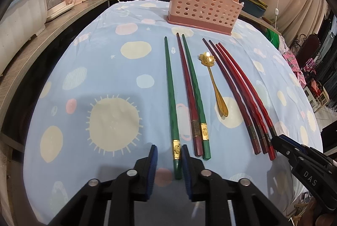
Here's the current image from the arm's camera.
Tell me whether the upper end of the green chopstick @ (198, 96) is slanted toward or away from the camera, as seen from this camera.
Away.
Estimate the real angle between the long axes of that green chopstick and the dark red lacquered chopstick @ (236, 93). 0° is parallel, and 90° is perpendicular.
7 degrees.
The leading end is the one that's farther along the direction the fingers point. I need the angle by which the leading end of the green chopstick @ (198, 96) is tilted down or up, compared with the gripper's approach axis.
Up by 47 degrees.
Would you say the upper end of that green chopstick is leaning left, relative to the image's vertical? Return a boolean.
True
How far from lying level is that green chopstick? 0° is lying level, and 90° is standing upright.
1 degree.
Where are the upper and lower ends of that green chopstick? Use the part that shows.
(182, 34) and (208, 159)
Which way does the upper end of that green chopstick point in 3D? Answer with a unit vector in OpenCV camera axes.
[-0.05, -0.88, 0.48]
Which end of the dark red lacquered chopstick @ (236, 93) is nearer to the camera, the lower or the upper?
Lower.
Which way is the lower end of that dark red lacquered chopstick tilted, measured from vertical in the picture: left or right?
Right.
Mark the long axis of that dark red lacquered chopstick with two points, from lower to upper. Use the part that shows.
(258, 154) and (203, 38)
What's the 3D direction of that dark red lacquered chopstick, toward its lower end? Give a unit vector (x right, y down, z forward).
[0.16, 0.88, -0.45]
